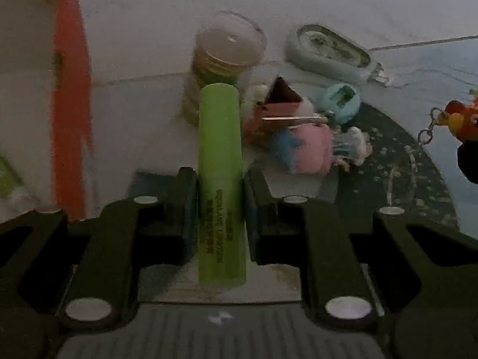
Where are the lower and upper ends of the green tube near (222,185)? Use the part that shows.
(225,287) and (219,83)
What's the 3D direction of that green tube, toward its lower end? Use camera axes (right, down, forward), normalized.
(0.05, 0.89, -0.46)
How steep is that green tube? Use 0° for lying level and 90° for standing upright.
1 deg.
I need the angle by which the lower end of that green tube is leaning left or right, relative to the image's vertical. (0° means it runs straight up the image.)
2 deg right.
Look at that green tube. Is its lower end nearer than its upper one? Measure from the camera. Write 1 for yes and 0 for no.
1
